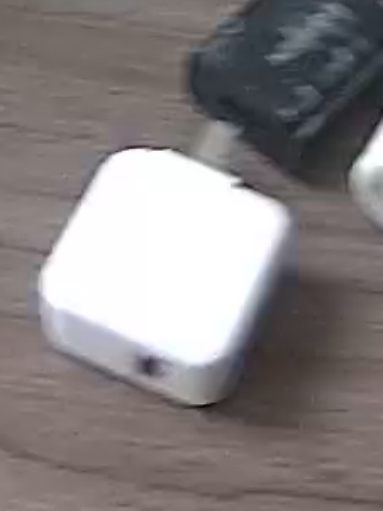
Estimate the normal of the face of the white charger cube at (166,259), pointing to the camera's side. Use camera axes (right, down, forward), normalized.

x=0.01, y=-0.42, z=-0.91

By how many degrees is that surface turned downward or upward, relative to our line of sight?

Up by 25°.

